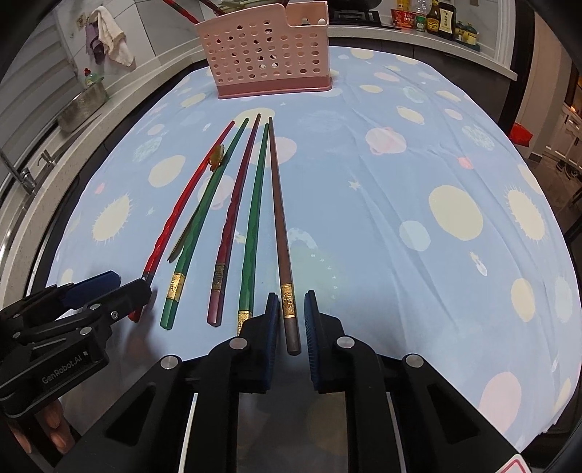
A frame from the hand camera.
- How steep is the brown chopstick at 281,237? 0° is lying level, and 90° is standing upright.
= 0 degrees
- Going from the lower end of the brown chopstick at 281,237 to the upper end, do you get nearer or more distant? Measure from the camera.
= more distant
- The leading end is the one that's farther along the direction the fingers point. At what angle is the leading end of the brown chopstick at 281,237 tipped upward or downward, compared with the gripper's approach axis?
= 44 degrees upward
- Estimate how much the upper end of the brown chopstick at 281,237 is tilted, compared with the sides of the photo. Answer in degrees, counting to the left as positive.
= 6
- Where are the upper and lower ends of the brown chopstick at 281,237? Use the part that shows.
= 270,118 and 294,355
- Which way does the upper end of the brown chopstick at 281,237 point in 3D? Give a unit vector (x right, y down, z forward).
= x=-0.10, y=-0.84, z=0.54
